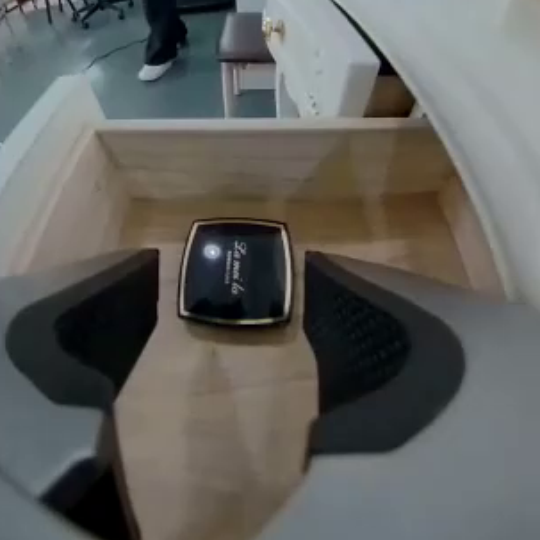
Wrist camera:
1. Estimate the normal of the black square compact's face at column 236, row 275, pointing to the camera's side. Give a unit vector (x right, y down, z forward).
x=0.08, y=-0.16, z=-0.98
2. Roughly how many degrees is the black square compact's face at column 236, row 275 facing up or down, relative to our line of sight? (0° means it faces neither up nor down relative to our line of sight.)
Up by 8°
